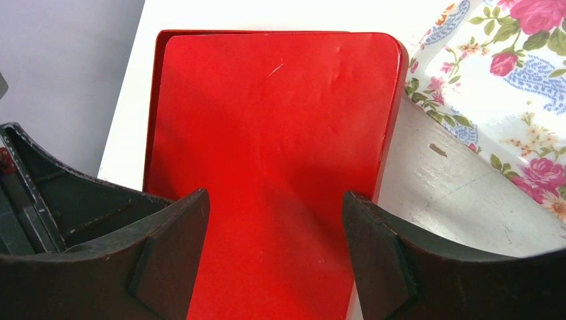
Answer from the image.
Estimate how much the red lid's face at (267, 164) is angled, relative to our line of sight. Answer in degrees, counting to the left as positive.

38

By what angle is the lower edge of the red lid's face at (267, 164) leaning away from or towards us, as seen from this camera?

Away from us by 5 degrees.

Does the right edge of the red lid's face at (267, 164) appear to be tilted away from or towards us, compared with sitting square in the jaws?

Towards us.

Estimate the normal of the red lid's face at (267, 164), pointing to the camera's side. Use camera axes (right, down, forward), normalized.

(-0.57, 0.06, -0.82)

